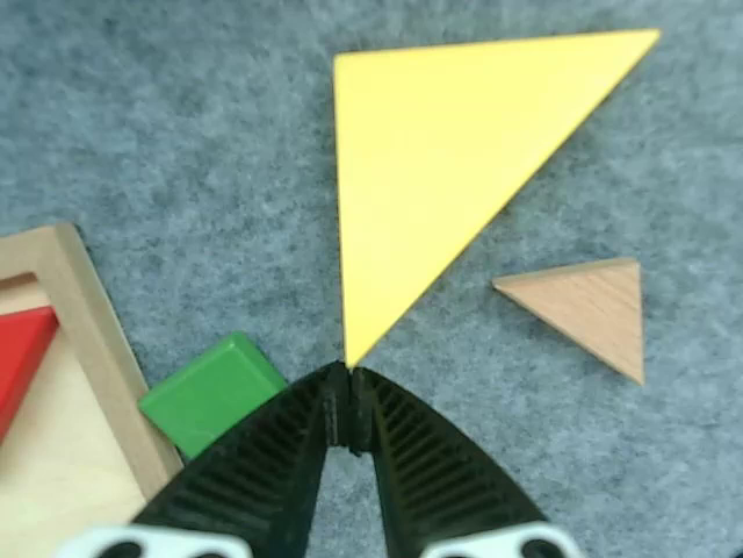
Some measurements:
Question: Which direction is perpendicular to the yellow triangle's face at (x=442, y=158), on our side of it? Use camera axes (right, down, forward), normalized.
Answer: [-0.08, 0.20, -0.98]

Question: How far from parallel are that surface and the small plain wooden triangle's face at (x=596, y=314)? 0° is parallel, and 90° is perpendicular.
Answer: 7 deg

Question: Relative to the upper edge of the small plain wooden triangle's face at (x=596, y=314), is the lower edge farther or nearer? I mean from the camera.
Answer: Farther

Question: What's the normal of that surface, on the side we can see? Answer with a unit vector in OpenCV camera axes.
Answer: [-0.09, 0.32, -0.94]

